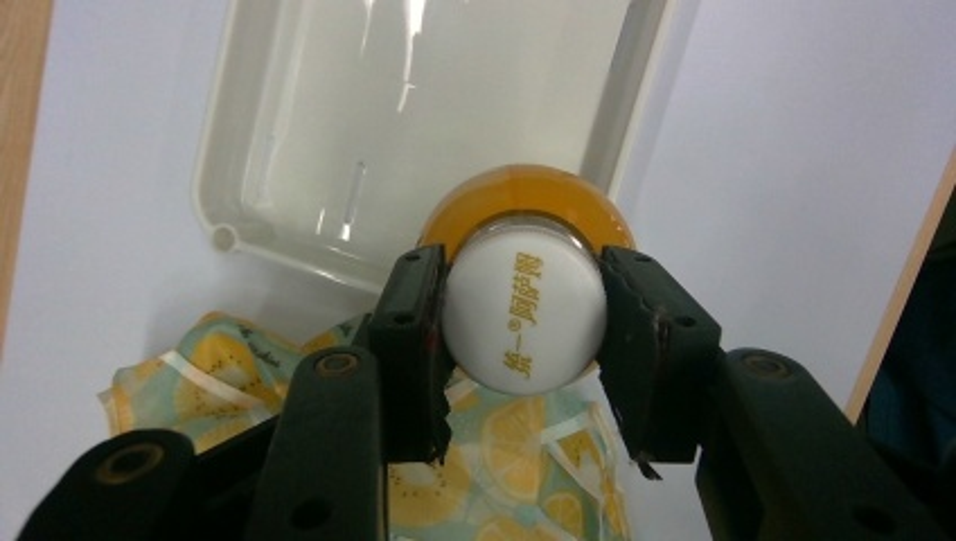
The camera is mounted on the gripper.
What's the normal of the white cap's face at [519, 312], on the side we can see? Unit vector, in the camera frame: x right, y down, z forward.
(-0.10, 0.18, -0.98)

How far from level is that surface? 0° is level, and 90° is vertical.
3 degrees.

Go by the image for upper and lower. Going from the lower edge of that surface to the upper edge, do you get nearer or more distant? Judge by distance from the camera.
Nearer.

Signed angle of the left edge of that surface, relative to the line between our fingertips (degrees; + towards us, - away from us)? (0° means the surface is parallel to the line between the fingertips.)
-6

